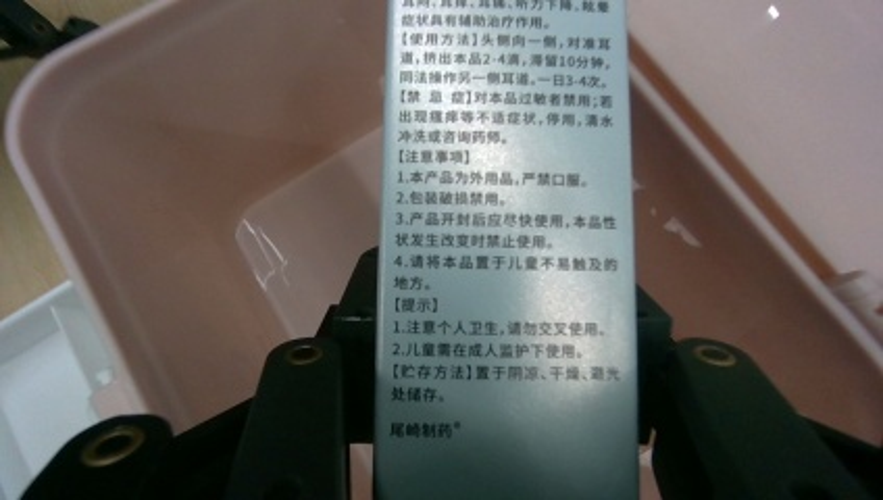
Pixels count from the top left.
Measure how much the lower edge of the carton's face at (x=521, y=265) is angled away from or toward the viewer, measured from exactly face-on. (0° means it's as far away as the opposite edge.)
toward the viewer by 4 degrees
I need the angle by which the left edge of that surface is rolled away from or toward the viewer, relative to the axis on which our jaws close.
0 degrees
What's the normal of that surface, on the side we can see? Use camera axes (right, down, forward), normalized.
[0.01, -0.10, -1.00]
